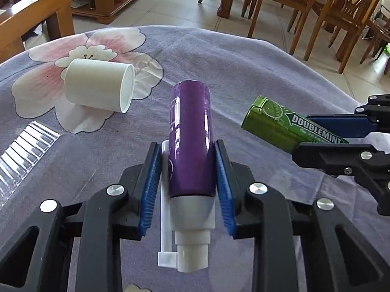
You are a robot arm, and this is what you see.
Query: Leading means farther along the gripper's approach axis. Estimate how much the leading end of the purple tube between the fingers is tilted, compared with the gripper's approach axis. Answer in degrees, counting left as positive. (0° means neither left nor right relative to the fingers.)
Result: 1
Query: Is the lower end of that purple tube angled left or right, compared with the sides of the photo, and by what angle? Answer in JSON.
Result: {"direction": "right", "degrees": 2}
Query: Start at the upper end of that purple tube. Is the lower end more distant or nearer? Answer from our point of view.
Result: Nearer
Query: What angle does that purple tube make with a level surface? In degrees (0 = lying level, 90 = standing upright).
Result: 1 degree
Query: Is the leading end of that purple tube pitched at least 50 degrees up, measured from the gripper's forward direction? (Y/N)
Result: N
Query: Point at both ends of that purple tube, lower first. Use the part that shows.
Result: (193, 197) and (188, 80)
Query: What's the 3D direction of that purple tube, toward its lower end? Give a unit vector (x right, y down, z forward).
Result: x=0.04, y=0.88, z=-0.46
